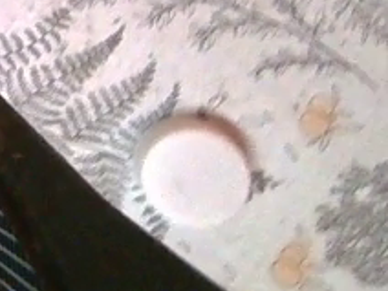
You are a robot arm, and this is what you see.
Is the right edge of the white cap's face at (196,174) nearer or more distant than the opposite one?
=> More distant.
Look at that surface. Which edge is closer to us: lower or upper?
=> The upper edge.
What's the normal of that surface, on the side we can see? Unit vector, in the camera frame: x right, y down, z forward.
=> (0.28, 0.40, -0.87)
